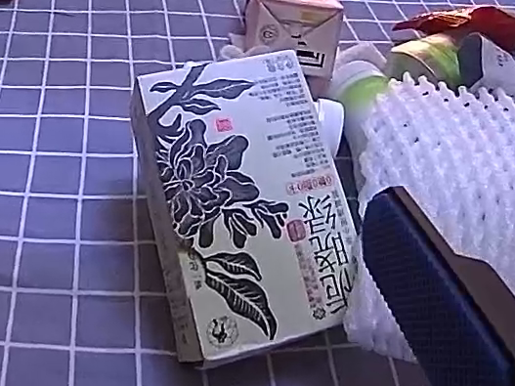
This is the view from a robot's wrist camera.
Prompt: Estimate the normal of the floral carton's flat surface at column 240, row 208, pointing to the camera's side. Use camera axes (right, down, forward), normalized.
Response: (0.25, -0.25, -0.94)

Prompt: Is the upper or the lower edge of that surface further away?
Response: upper

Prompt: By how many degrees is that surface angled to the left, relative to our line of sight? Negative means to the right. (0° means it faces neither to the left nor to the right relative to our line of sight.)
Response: -13

